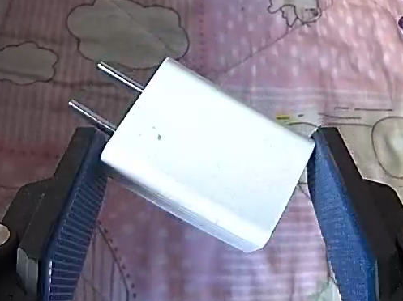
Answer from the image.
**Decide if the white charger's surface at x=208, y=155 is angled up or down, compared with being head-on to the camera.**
up

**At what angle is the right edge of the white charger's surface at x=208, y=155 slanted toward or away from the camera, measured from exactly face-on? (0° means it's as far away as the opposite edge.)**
away by 7 degrees

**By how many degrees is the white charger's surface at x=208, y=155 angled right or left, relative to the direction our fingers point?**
right by 7 degrees

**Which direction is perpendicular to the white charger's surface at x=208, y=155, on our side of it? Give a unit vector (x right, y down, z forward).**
(0.10, -0.21, -0.97)

